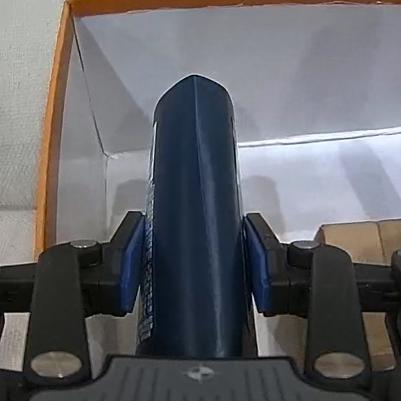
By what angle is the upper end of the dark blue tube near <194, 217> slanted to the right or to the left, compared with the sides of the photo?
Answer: 0 degrees
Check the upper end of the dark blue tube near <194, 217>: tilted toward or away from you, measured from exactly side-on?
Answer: away
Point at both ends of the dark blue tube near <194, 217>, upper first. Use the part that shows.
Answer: <193, 75> and <196, 359>
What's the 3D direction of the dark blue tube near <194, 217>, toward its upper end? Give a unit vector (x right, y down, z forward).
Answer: (-0.01, -0.77, 0.63)
